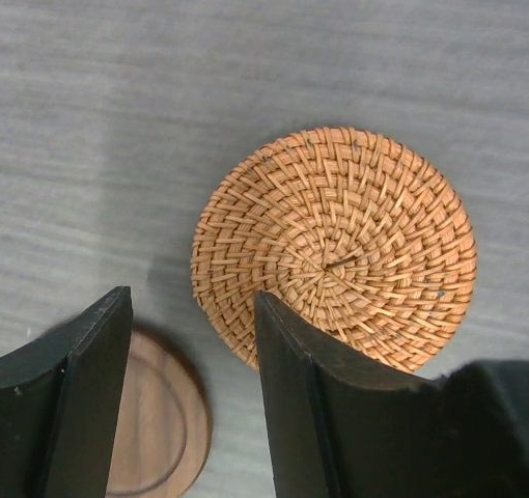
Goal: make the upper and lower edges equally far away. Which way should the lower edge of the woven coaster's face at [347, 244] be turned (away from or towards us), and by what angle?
Turn it 10 degrees towards us.

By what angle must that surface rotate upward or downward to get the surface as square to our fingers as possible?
Turn it 40 degrees down.

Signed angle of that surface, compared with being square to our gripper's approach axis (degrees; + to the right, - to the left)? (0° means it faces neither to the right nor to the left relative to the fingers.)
-14

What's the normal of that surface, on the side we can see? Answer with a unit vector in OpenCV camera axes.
[-0.02, 0.18, -0.98]

